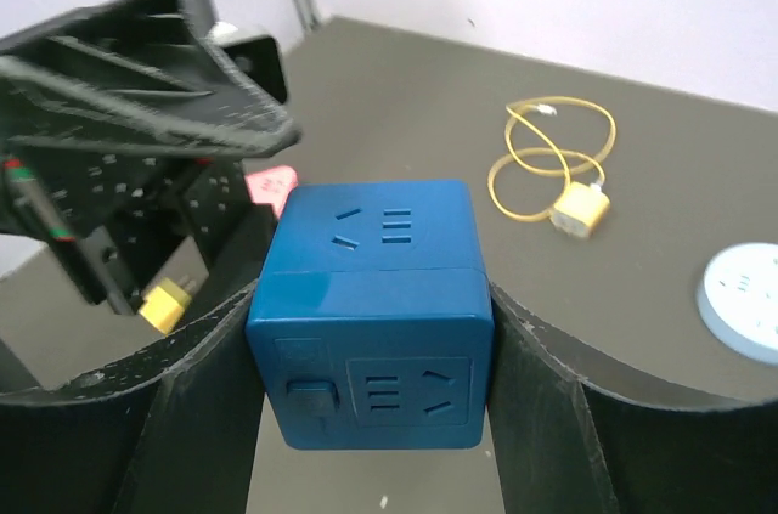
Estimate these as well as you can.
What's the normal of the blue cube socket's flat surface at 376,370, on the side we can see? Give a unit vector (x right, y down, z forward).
(-0.02, 0.57, -0.82)
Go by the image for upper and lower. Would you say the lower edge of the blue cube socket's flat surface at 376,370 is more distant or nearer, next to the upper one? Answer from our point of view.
more distant
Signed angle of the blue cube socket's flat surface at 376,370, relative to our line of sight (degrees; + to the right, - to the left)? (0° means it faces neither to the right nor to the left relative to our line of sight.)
-3
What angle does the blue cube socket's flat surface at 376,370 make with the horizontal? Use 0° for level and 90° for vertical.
70 deg
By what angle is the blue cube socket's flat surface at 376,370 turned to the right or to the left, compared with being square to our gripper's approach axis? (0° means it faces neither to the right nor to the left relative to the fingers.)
2 deg left
